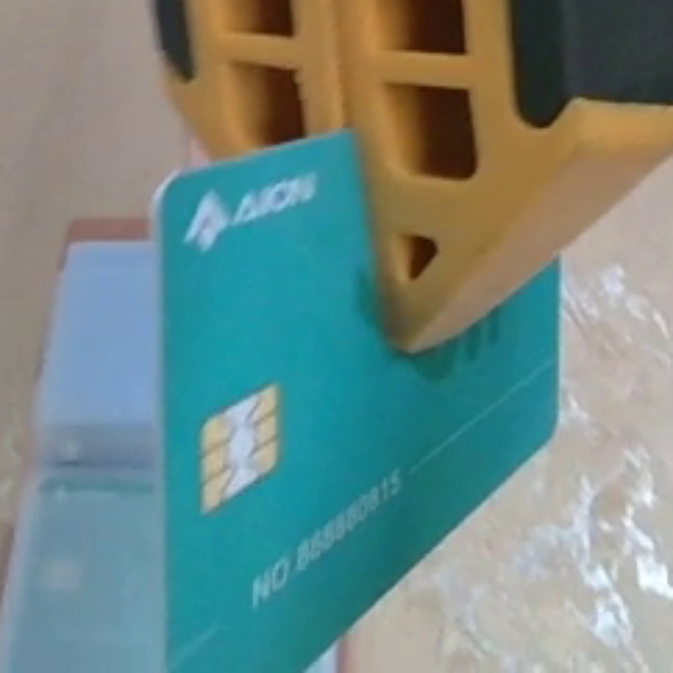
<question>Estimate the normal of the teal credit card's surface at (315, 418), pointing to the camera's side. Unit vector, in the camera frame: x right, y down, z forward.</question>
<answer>(0.81, 0.21, -0.55)</answer>
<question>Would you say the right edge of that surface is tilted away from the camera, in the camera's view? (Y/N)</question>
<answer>Y</answer>
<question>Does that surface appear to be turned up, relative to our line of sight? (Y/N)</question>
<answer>N</answer>
